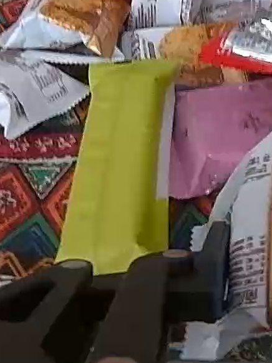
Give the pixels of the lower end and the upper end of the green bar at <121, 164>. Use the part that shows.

<108, 276> and <140, 52>

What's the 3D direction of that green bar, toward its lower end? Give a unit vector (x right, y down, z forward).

(-0.09, 0.79, -0.61)

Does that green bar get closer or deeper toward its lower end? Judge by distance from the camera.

closer

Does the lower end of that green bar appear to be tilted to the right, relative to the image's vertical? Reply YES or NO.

NO

